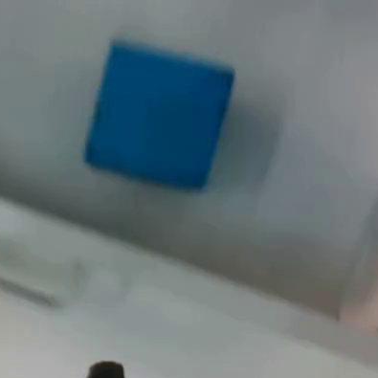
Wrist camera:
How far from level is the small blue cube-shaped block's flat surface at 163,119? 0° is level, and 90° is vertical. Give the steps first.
Normal (right, down, forward): x=-0.01, y=-0.01, z=-1.00
Up: x=0.14, y=-0.19, z=-0.97
Result: 14 degrees

